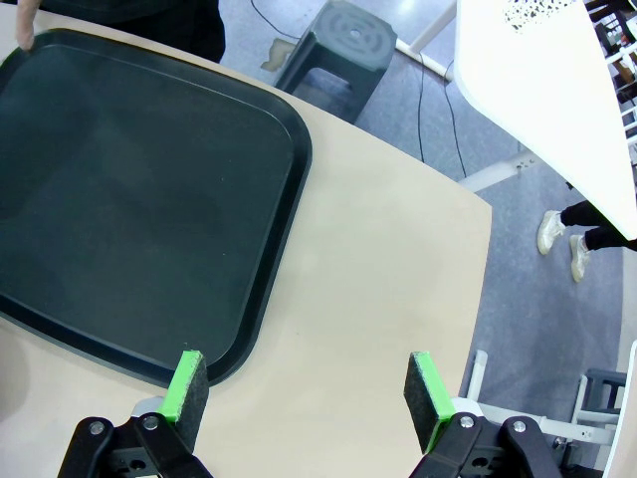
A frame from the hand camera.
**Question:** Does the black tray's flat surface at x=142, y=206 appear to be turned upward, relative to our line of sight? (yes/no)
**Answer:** yes

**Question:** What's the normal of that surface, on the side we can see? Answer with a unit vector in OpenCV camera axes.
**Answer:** (0.33, -0.19, -0.92)

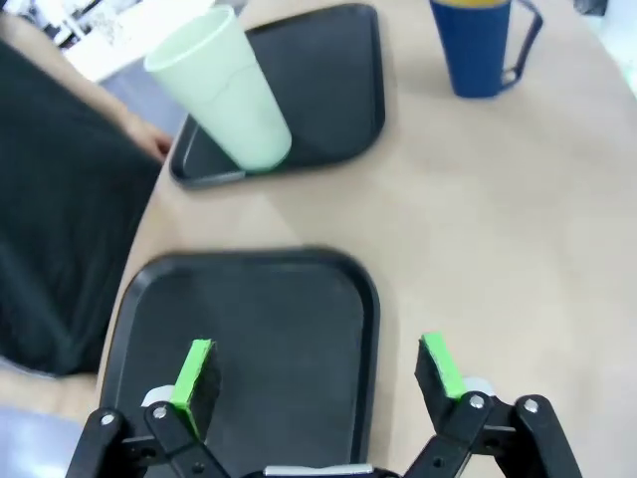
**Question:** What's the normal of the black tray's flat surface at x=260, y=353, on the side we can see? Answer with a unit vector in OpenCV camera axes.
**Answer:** (-0.31, -0.45, -0.84)

